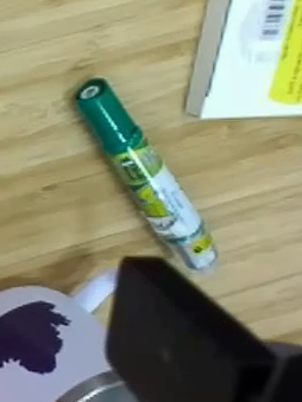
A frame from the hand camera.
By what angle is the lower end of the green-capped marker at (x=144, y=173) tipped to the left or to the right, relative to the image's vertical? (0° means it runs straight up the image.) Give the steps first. Ends: lower (x=206, y=269); upper (x=85, y=82)
Result: 33° right.
